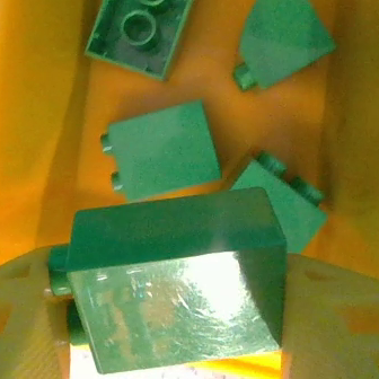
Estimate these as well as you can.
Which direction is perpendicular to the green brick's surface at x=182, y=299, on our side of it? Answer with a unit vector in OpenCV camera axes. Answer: [0.07, 0.50, -0.86]
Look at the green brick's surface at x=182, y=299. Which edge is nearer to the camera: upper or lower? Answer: The upper edge
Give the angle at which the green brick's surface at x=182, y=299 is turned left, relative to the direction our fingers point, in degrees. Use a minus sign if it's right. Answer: -2
